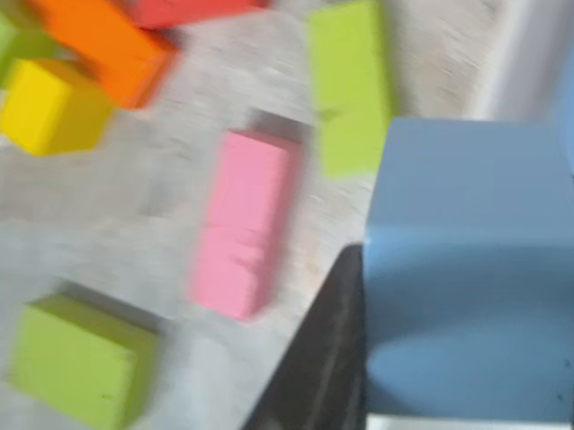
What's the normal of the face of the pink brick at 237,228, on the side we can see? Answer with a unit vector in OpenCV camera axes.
x=-0.53, y=0.16, z=-0.83
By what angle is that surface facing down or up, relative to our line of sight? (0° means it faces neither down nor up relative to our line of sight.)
Down by 12 deg.
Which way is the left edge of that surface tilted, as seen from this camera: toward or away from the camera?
Away.
